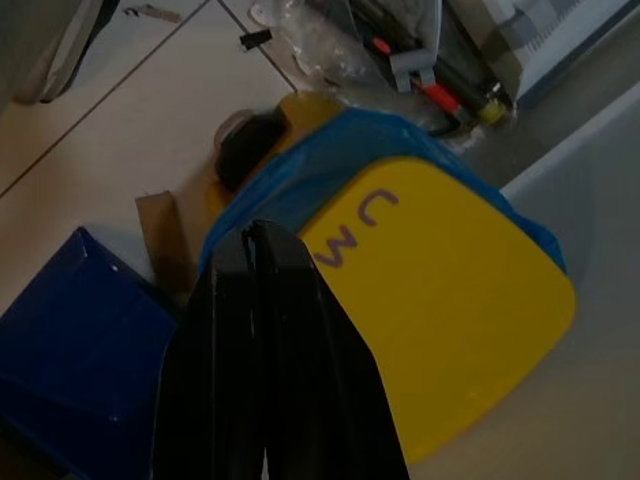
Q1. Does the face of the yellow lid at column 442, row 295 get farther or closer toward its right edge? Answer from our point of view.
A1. Farther

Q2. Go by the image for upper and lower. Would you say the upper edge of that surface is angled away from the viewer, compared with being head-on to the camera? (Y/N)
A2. N

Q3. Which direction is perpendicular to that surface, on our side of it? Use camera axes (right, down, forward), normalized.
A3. x=0.23, y=0.49, z=-0.84

